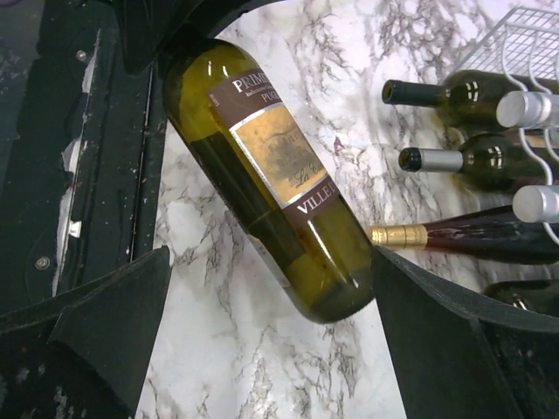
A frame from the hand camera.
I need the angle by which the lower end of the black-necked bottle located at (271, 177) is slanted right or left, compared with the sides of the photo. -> 30° right
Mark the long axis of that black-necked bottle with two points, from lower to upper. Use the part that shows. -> (351, 314) and (183, 27)
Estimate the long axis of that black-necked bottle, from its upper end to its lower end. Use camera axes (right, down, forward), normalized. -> (0.51, 0.86, 0.05)
